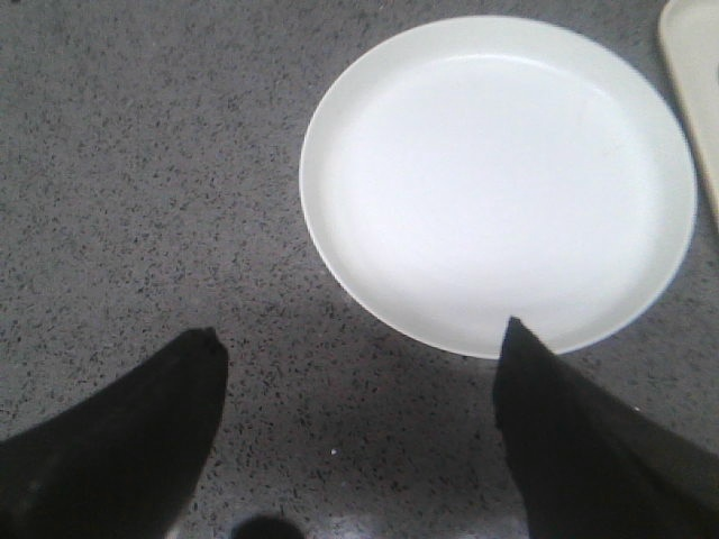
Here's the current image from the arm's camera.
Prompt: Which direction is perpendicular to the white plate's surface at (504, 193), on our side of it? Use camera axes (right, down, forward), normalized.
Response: [-0.07, -0.34, -0.94]

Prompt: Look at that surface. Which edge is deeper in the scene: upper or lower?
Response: the upper edge

